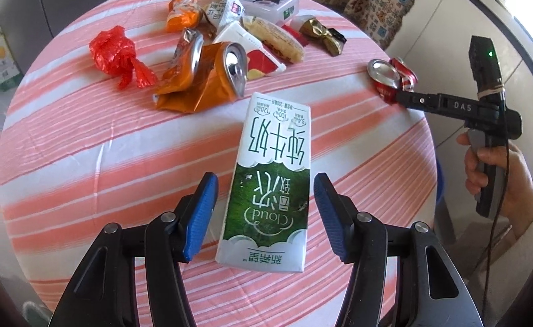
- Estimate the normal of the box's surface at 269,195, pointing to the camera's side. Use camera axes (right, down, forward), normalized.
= (0.23, -0.29, -0.93)
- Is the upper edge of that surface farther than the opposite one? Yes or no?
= Yes
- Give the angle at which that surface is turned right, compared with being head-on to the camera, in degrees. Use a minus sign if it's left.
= 14
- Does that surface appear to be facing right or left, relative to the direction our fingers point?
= Right
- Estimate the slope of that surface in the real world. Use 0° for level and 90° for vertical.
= 6°
